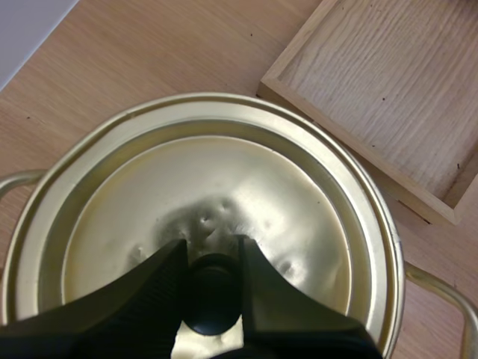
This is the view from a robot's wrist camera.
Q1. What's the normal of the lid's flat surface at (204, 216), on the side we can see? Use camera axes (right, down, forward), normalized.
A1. x=0.05, y=-0.06, z=-1.00

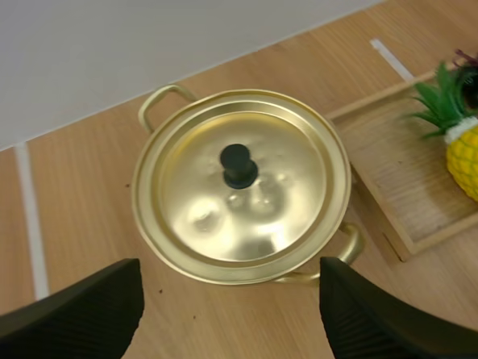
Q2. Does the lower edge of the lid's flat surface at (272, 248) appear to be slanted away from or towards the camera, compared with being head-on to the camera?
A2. towards the camera

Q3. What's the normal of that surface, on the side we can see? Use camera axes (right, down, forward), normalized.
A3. x=-0.15, y=-0.46, z=-0.88

